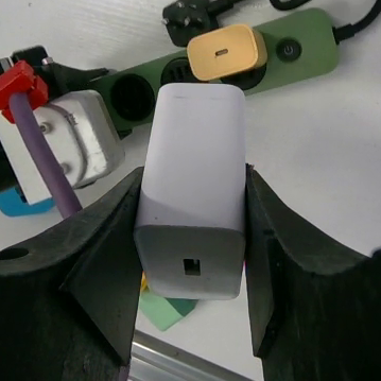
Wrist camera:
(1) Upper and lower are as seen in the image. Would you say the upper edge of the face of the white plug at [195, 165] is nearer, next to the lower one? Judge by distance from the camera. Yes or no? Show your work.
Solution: Normal (right, down, forward): (-0.01, -0.52, -0.86)
Result: No
